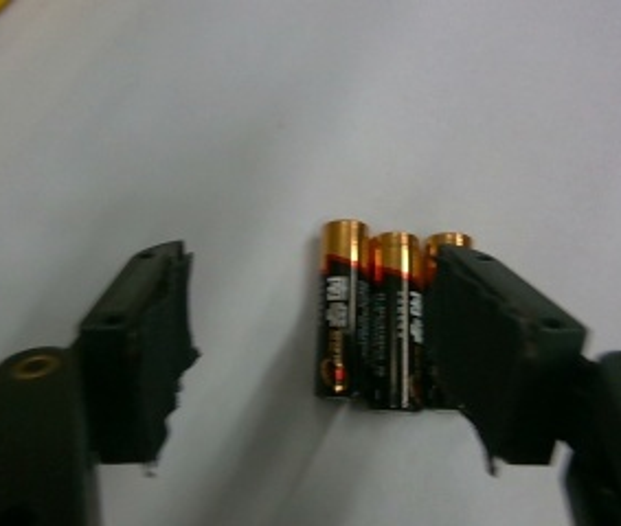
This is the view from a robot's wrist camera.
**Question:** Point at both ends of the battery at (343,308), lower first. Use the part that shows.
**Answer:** (339,399) and (347,219)

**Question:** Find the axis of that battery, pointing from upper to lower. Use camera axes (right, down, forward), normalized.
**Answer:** x=-0.06, y=0.95, z=-0.31

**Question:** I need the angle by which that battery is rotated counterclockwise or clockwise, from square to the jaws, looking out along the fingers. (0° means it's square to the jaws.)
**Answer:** 7 degrees clockwise.

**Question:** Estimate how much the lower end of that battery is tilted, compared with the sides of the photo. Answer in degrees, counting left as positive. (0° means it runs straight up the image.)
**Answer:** 3

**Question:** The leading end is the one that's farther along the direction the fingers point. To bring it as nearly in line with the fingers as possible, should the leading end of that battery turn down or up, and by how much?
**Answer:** Turn it 55 degrees down.

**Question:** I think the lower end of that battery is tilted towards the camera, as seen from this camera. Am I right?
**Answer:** Yes.

